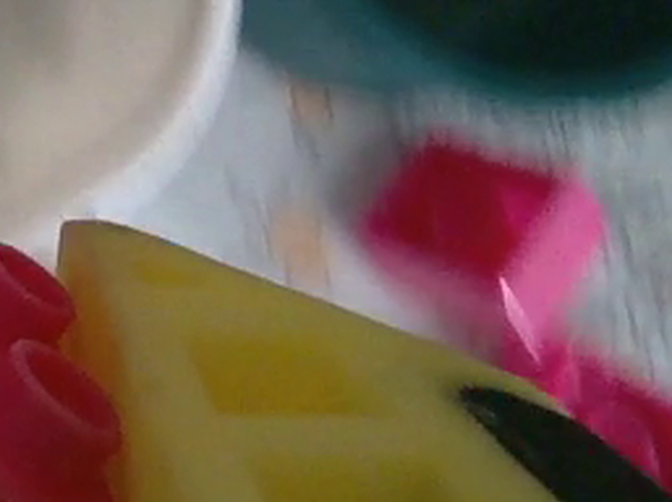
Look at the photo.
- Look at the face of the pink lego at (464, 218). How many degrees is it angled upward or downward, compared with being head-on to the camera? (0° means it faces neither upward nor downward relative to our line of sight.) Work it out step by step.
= Normal (right, down, forward): x=-0.38, y=-0.55, z=-0.75
Result: 36 deg up
